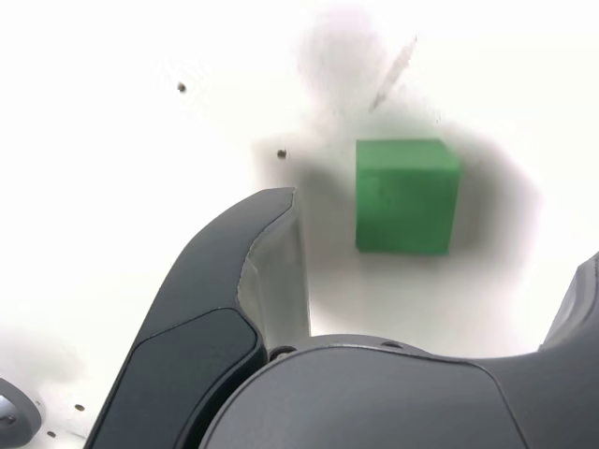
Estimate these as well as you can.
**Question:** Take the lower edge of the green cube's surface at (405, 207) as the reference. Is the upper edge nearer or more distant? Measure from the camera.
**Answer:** Nearer

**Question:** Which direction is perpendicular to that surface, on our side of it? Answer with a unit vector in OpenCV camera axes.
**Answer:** (-0.11, 0.47, -0.87)

